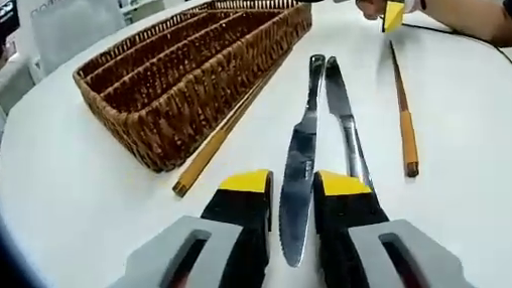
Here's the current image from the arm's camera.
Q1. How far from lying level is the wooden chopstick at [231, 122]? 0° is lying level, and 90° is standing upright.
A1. 0°

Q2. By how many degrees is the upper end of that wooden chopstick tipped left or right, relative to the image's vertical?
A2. right by 38°

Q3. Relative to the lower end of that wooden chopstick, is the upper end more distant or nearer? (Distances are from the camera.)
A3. more distant

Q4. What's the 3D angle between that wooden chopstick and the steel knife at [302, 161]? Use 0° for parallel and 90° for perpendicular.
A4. 9°

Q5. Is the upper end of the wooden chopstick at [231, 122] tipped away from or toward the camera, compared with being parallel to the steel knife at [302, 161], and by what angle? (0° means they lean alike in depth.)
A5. toward by 6°

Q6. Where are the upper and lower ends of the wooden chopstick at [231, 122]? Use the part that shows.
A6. [289, 50] and [175, 194]

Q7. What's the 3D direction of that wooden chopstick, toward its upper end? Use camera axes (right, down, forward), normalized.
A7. [0.43, -0.72, 0.55]

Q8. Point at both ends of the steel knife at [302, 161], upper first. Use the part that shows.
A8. [317, 54] and [284, 265]

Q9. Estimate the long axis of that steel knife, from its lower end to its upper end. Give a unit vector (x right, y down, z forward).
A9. [0.28, -0.73, 0.62]

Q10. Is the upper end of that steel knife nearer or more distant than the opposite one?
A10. more distant

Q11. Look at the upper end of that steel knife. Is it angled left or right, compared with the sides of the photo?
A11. right

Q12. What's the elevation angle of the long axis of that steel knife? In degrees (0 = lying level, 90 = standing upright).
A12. 1°

